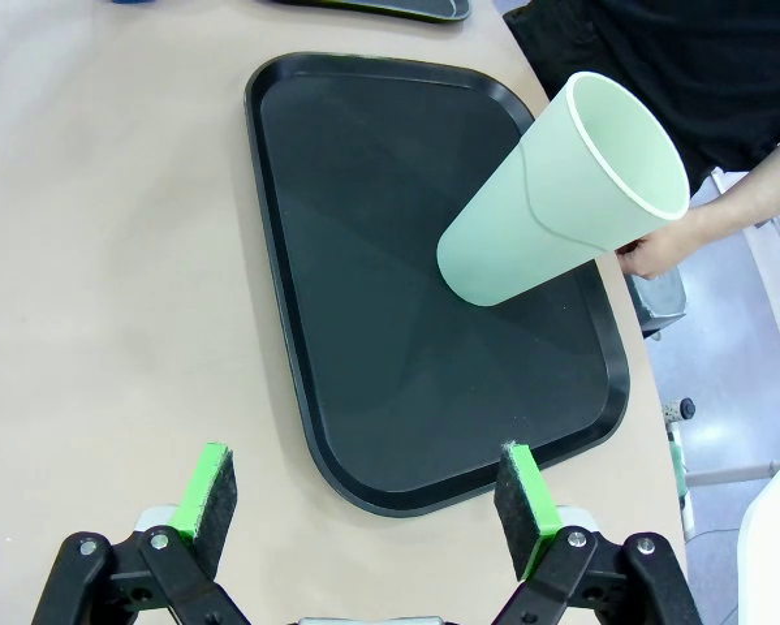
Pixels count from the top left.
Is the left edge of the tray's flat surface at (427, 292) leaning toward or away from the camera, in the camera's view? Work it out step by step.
Normal (right, down, forward): (0.36, -0.31, -0.88)
Result: Toward.
